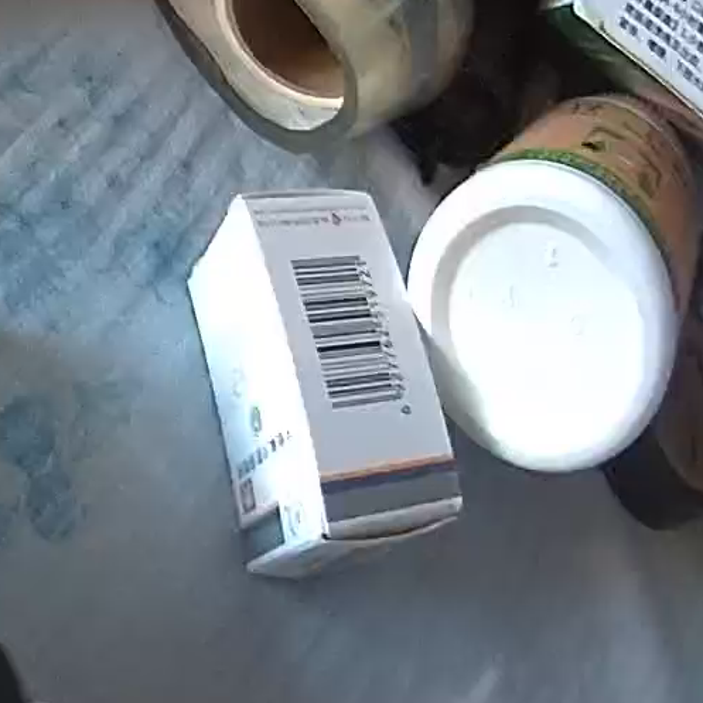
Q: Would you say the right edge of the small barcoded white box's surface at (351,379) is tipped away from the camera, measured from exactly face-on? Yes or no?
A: Yes.
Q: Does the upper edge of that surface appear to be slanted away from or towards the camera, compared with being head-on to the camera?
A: Away.
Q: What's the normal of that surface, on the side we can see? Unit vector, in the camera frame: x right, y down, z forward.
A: [0.44, -0.45, -0.78]
